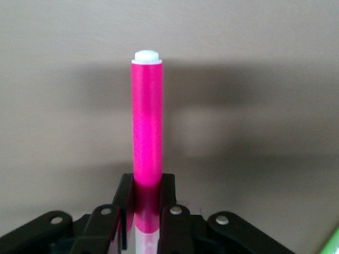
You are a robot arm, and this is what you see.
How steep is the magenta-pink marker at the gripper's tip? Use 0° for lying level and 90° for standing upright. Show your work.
Ends: upper [147, 50]; lower [147, 233]
Axis, lower to upper (right, down, forward): [0.02, -0.93, -0.37]
Up: [0.01, 0.33, -0.94]
Result: 2°
